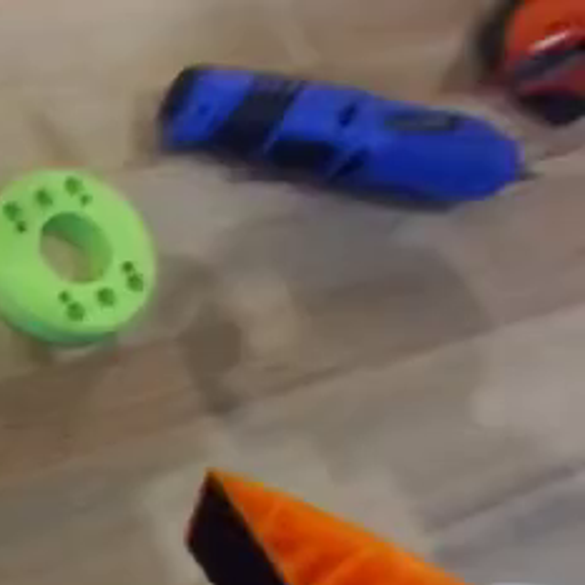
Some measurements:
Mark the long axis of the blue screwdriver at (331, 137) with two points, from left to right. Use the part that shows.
(165, 99) and (522, 179)
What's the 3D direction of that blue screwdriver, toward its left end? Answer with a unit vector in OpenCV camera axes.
[-0.80, -0.21, -0.57]
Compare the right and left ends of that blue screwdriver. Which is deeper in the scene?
Right
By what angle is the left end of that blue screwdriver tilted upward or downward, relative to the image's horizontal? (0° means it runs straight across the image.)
13 degrees up
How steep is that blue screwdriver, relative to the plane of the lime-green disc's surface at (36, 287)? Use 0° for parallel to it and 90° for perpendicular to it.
1 degree
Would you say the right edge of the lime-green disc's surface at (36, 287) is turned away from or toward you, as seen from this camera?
Away
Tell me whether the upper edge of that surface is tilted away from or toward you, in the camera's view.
Away
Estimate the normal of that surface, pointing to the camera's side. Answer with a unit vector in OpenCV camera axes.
[0.61, -0.40, -0.68]
